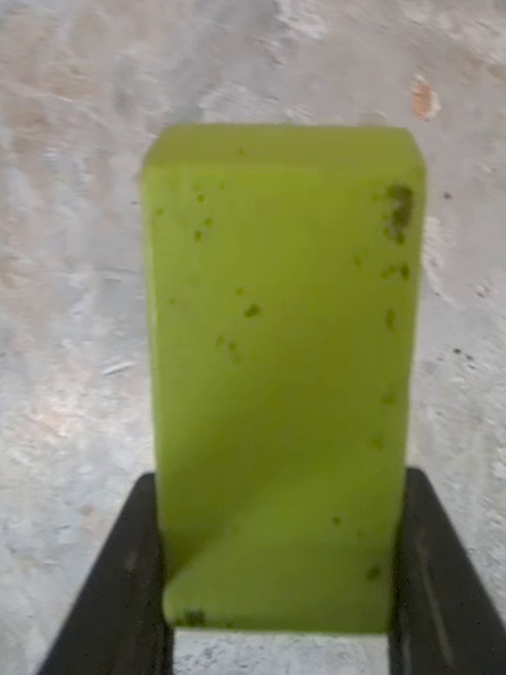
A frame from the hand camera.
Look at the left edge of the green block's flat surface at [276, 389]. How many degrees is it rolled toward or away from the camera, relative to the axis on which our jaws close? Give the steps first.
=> Normal (right, down, forward): x=-0.08, y=0.54, z=-0.84
Line between the fingertips: x=1.00, y=0.00, z=-0.03
Result: Away from the camera by 3°.
